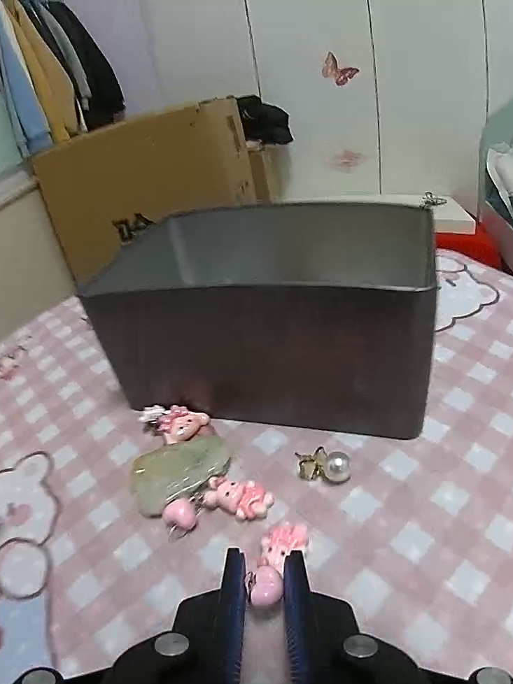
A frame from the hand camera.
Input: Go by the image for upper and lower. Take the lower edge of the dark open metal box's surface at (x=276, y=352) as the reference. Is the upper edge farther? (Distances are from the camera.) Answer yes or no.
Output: No
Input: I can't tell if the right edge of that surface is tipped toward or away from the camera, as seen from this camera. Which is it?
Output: Toward
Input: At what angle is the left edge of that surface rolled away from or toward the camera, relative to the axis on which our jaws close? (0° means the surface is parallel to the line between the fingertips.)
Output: Away by 17°
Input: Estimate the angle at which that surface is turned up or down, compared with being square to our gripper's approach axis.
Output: Down by 37°
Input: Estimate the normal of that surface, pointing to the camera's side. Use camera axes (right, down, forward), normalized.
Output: (-0.30, 0.58, -0.76)
